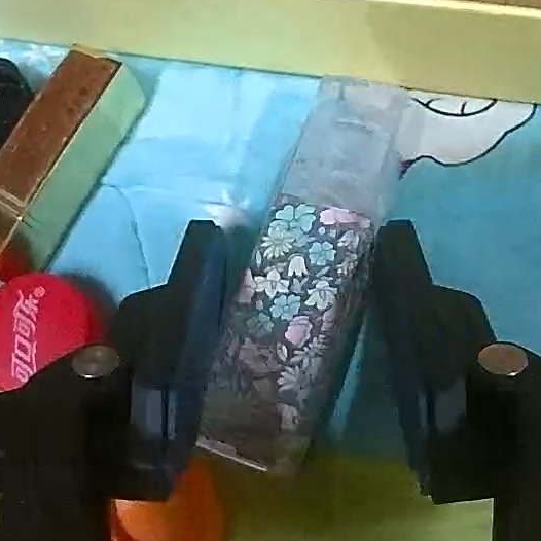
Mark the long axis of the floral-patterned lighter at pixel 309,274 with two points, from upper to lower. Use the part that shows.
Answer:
364,78 and 250,466
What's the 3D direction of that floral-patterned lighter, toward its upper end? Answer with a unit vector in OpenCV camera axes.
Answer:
[0.29, -0.92, 0.26]
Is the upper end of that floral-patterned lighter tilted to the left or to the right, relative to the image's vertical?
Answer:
Right
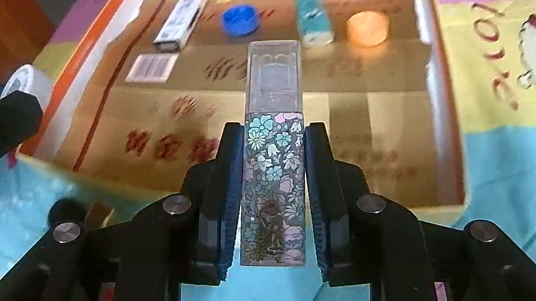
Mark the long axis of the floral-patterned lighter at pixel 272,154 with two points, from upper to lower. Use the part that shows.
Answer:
271,41 and 273,266
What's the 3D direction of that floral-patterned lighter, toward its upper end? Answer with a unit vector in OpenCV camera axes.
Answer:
[0.00, -0.95, 0.31]
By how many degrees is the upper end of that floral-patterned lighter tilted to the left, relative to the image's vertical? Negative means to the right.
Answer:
1
